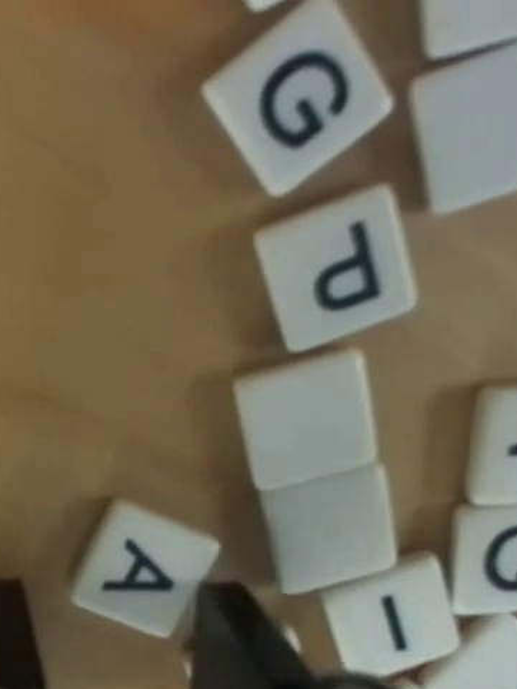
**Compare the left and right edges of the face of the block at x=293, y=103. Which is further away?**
the right edge

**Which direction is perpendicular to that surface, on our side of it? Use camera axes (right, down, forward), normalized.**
x=0.24, y=0.24, z=-0.94

